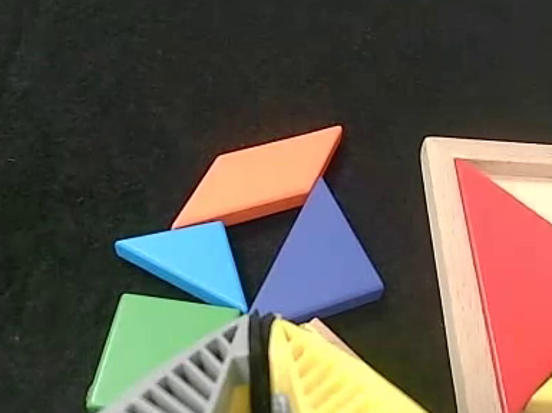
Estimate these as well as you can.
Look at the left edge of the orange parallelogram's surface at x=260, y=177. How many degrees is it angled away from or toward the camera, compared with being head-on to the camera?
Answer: 0°
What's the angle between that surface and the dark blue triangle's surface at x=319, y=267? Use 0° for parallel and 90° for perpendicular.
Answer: 5°
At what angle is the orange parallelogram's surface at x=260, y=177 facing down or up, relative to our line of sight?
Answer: 43° up
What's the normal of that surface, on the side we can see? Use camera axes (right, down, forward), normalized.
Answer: [0.02, -0.65, -0.76]
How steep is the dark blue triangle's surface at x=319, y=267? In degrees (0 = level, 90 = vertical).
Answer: 1°
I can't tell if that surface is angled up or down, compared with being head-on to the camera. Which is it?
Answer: Up
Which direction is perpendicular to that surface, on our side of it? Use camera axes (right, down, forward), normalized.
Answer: [0.07, -0.58, -0.81]
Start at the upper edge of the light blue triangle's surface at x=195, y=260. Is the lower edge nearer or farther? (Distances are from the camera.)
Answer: Nearer
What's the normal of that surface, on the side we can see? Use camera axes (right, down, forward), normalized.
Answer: [0.04, -0.59, -0.81]
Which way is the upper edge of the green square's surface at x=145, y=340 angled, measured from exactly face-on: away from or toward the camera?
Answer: Away
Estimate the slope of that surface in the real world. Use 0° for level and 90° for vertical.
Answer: 1°
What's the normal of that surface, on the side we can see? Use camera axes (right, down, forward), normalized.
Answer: [0.05, -0.61, -0.79]
